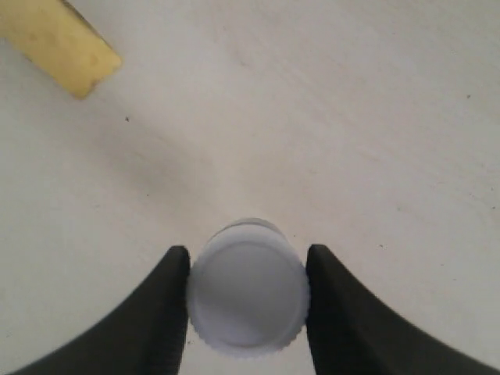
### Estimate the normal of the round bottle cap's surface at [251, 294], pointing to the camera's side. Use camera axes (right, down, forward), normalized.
x=0.00, y=0.13, z=-0.99

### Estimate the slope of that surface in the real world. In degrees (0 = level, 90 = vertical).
9 degrees.

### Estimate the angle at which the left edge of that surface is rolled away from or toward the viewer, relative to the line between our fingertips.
Away from the viewer by 1 degree.

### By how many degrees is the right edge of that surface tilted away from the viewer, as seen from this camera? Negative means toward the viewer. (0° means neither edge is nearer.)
0

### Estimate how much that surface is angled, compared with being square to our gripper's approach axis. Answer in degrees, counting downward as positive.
-15

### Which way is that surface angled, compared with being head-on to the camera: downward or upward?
Downward.

